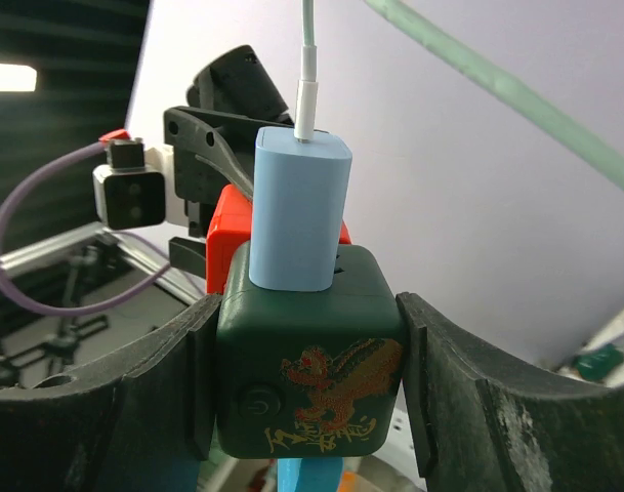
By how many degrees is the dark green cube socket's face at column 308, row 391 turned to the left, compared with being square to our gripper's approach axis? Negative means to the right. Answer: -5
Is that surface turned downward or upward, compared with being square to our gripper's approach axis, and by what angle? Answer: 30° up.
